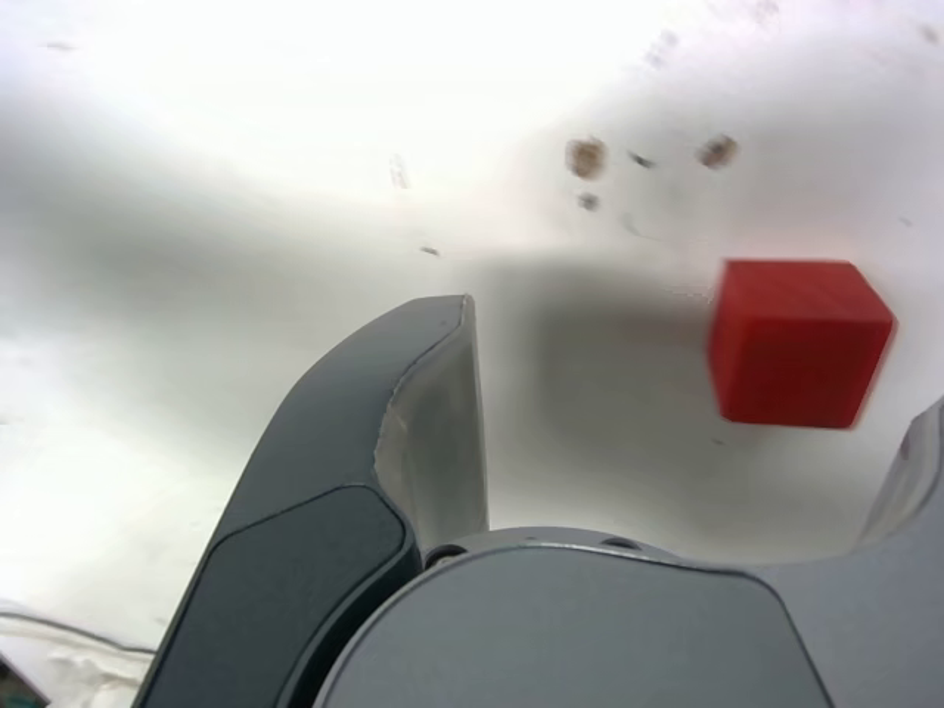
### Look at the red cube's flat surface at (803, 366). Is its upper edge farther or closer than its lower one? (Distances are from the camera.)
closer

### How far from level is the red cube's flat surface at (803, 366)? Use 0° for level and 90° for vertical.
1°

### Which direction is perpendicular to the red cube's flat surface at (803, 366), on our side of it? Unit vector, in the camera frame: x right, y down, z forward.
[-0.20, 0.57, -0.80]

